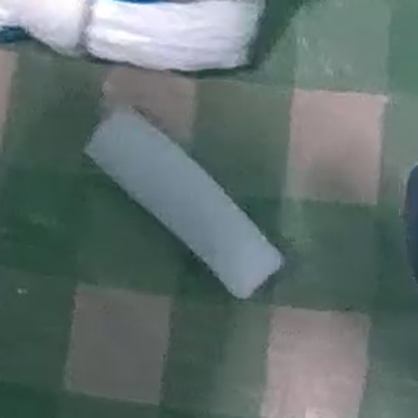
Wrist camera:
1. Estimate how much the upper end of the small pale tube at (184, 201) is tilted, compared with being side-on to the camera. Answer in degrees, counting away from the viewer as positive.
3
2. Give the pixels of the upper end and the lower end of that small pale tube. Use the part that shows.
(104, 120) and (265, 281)
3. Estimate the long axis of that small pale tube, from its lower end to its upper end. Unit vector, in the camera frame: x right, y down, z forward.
x=-0.70, y=-0.71, z=0.03
